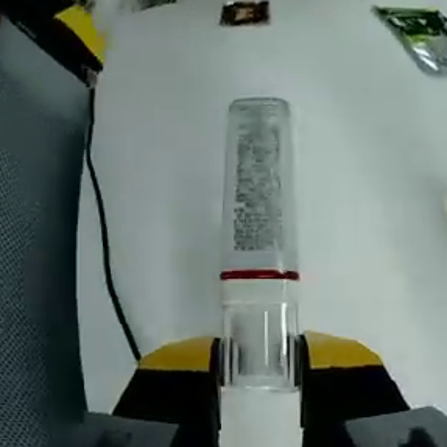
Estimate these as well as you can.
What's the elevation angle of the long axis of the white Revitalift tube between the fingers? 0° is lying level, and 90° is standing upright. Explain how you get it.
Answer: Ends: upper (257, 98); lower (261, 388)
Axis, lower to upper (right, down, forward): (0.03, -0.94, 0.34)
Up: (-0.15, -0.42, -0.89)
Result: 5 deg.
